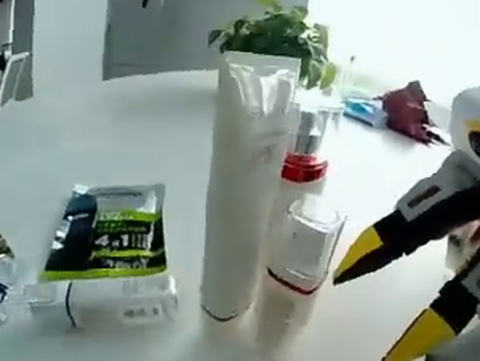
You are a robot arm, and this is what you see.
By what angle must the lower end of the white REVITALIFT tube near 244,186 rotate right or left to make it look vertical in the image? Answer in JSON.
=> {"turn": "right", "degrees": 9}
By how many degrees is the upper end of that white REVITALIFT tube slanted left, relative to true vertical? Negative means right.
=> 1
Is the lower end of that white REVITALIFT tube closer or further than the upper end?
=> further
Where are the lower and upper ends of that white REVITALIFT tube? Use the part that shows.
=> 225,320 and 266,53
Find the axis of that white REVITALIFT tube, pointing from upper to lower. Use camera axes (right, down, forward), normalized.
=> (-0.13, 0.90, 0.42)
